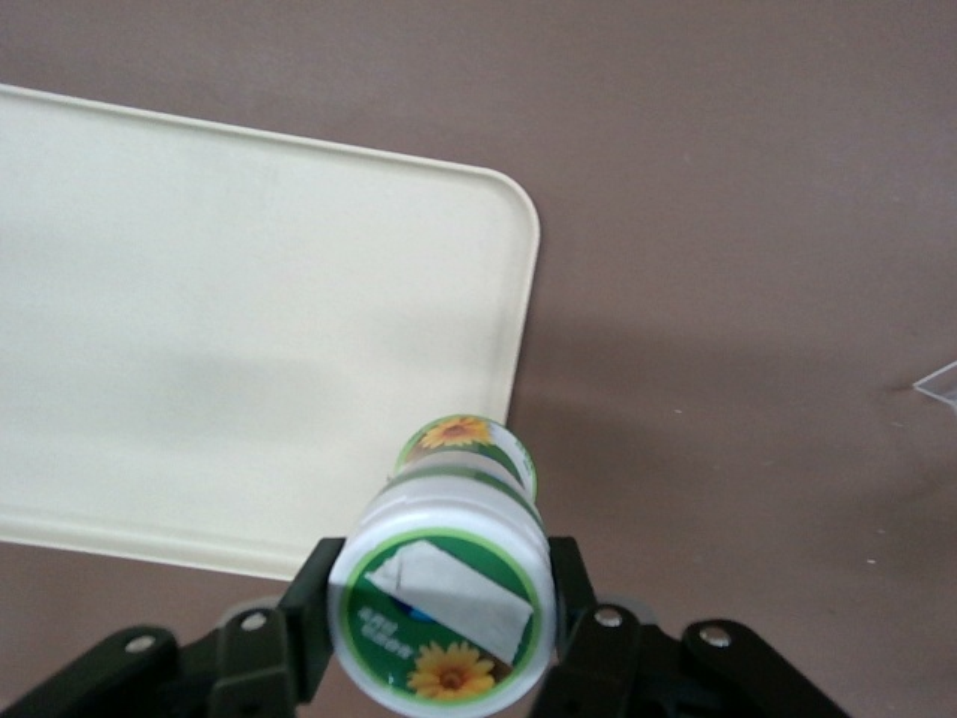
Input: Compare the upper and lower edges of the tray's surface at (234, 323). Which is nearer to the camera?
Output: the upper edge
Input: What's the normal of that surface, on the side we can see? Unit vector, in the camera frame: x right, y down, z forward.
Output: [0.00, 0.25, -0.97]
